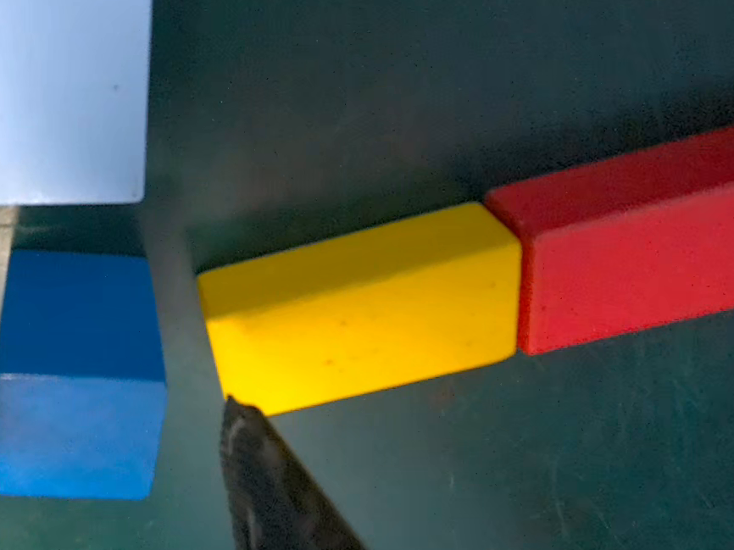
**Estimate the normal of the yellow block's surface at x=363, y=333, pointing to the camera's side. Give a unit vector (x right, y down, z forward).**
x=0.43, y=0.54, z=-0.72

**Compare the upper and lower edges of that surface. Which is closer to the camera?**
the upper edge

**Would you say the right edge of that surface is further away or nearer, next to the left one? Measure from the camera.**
further away

